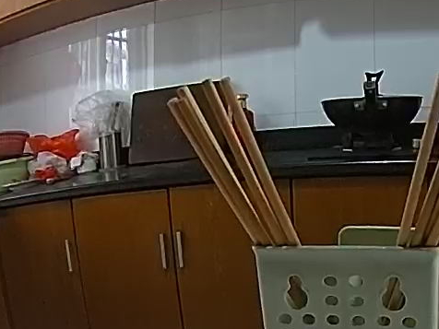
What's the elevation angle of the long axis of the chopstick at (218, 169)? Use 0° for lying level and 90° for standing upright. 62°.
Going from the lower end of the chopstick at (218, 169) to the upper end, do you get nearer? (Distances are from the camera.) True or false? True.
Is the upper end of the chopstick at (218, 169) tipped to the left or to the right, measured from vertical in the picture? To the left.
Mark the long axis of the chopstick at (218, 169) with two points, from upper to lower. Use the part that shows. (174, 92) and (264, 246)
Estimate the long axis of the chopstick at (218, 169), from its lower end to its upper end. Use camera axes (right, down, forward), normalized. [-0.50, -0.84, -0.20]
